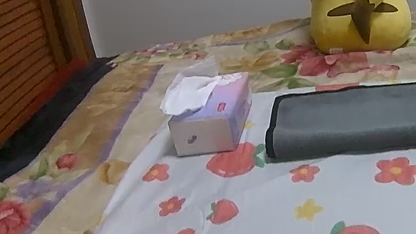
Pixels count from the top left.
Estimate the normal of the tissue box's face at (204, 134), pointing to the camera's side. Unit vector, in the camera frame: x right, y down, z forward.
[-0.25, 0.41, -0.87]

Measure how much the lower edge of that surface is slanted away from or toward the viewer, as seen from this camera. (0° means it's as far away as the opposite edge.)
away by 28 deg

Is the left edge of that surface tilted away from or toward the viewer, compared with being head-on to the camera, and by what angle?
away by 17 deg

